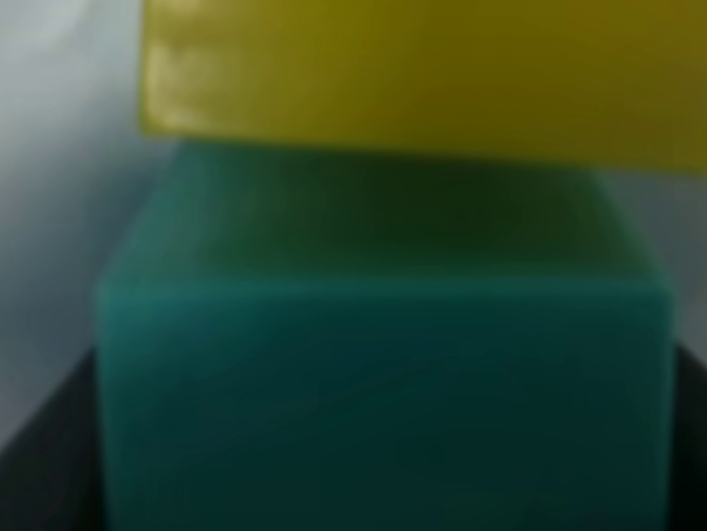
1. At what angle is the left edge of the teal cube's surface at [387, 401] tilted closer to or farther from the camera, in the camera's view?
3 degrees closer.
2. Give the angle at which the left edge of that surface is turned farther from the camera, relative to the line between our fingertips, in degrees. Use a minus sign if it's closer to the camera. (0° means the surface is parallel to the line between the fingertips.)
1
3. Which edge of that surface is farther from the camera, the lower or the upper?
Lower.
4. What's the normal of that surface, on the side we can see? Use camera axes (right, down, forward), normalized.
(0.02, 0.35, -0.94)
